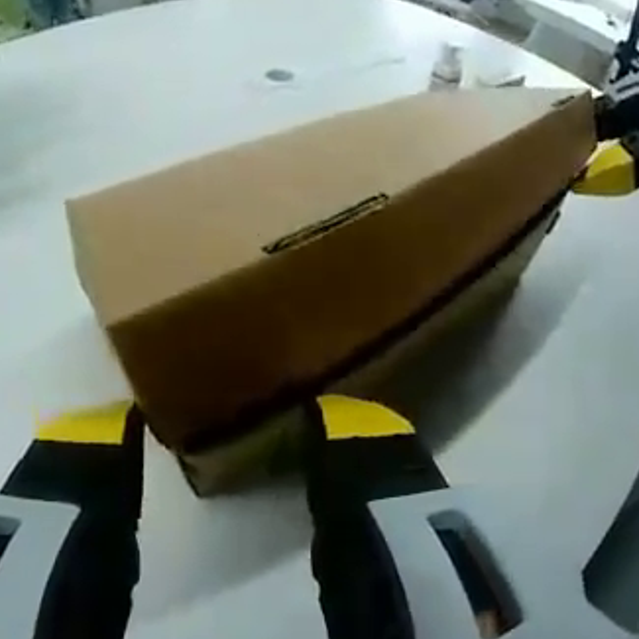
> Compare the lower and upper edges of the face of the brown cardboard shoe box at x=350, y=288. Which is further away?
the lower edge
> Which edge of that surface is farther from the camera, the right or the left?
the right edge
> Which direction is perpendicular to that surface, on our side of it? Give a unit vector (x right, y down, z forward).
[0.61, 0.38, -0.70]
